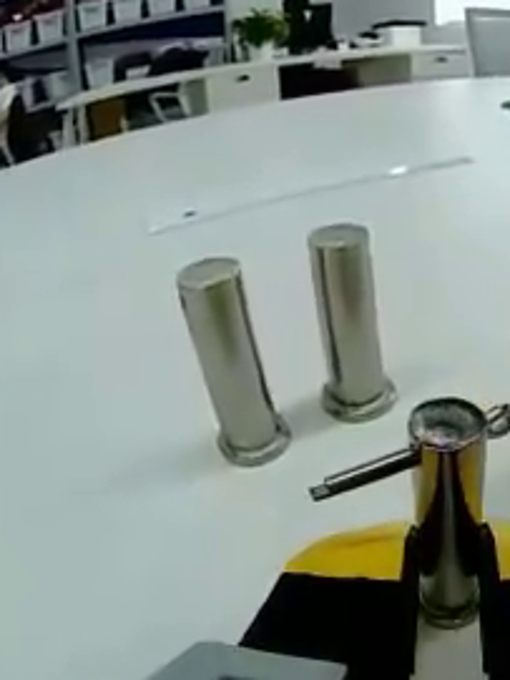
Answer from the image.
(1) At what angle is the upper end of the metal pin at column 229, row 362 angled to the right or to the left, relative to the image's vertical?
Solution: Left by 15°.
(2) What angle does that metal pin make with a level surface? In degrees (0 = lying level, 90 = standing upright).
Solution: 89°.
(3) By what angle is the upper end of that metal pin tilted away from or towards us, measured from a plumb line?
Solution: Away by 1°.
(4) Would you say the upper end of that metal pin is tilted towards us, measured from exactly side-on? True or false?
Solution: True.
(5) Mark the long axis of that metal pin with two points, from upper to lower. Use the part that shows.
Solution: column 204, row 259 and column 260, row 464
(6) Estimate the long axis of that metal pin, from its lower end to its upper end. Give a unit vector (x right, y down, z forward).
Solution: [-0.19, -0.84, -0.51]
